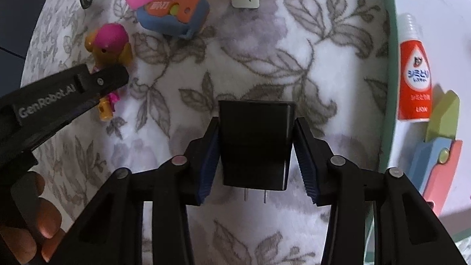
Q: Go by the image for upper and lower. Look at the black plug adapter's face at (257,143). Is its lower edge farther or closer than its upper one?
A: farther
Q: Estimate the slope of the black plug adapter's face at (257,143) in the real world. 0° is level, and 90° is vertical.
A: 17 degrees
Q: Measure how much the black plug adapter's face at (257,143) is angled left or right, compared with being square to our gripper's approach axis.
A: 7 degrees left
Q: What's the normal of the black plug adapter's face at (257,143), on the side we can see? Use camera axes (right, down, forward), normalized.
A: (-0.22, 0.33, -0.92)
